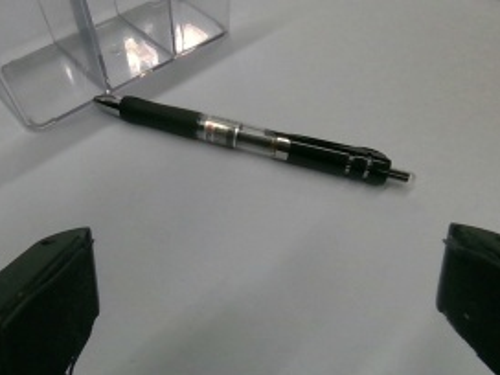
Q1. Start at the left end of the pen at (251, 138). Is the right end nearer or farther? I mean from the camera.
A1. Nearer.

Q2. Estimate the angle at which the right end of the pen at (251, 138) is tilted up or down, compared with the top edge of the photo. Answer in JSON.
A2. {"direction": "down", "degrees": 13}

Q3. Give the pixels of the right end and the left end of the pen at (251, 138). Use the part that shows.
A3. (410, 176) and (94, 102)

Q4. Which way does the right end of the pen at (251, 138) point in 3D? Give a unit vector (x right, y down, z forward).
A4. (0.96, 0.25, -0.12)

